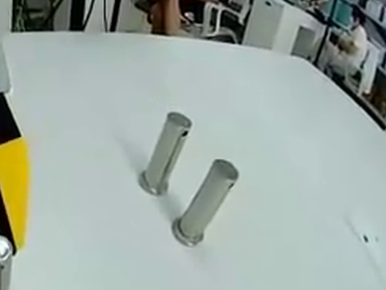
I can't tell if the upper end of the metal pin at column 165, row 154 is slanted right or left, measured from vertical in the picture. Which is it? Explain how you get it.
Ends: upper column 181, row 114; lower column 148, row 192
Result: right
